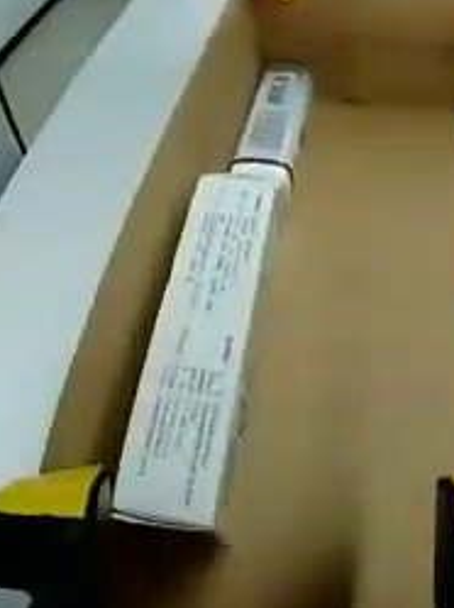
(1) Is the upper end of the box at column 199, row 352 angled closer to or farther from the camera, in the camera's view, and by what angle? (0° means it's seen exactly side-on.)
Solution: Farther from the camera by 25°
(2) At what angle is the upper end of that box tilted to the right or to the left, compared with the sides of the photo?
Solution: To the right by 10°
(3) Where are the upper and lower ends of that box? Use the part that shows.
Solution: column 233, row 175 and column 169, row 528
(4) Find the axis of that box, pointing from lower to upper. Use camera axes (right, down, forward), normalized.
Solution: (0.15, -0.87, 0.47)
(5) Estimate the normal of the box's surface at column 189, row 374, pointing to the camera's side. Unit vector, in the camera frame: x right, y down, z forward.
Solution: (-0.12, -0.49, -0.86)
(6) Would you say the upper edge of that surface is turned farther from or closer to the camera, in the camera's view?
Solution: Farther from the camera
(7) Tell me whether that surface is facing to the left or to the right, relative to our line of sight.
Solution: To the left
